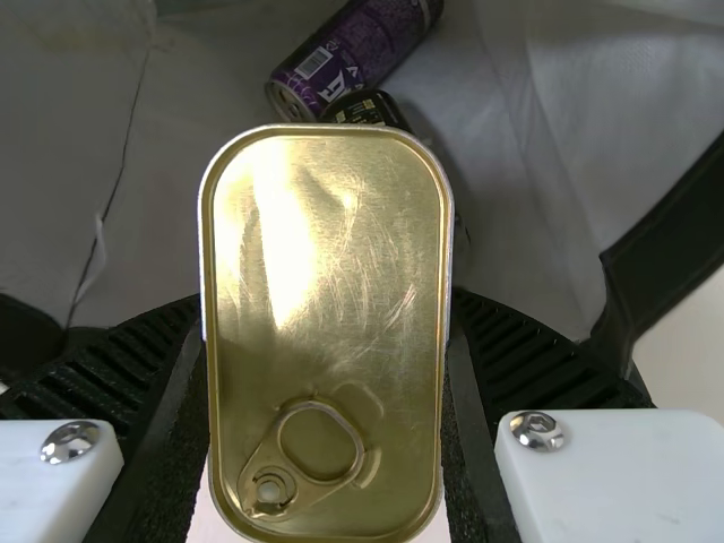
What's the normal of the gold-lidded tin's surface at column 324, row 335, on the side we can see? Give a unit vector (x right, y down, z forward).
(0.00, 0.05, -1.00)
